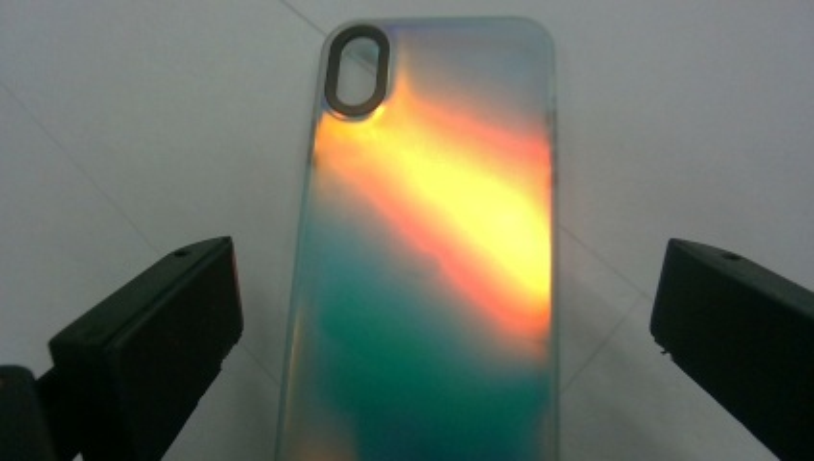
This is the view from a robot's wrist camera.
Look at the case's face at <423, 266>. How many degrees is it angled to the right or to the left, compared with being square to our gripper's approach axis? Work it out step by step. Normal (right, down, forward): [-0.08, -0.20, -0.98]
Fingers: [-0.01, -0.31, 0.95]
Result: 6° left
